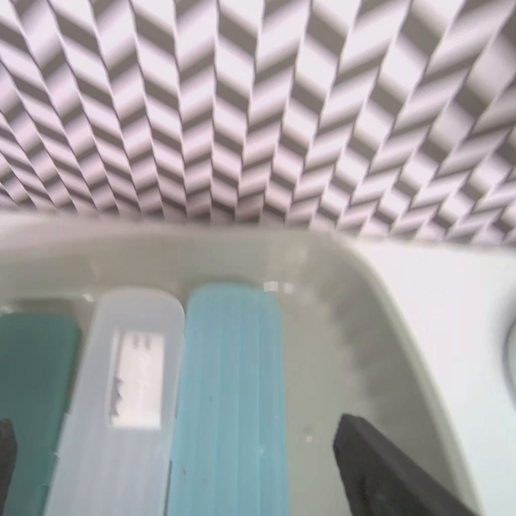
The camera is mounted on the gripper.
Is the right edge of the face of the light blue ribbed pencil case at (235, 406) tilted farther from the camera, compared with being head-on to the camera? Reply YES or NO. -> YES
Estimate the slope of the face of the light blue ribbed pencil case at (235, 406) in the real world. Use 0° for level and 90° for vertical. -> 1 degree
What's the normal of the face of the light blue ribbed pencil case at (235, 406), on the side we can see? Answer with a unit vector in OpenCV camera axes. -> [0.20, -0.47, -0.86]
